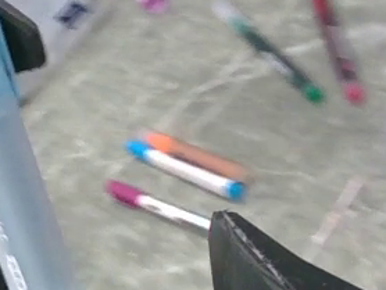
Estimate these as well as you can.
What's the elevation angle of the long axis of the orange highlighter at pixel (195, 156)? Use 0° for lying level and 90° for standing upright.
1°
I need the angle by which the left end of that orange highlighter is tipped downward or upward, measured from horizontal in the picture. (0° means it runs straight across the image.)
22° up
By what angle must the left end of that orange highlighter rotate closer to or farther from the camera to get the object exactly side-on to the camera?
Turn it 42° closer to the camera
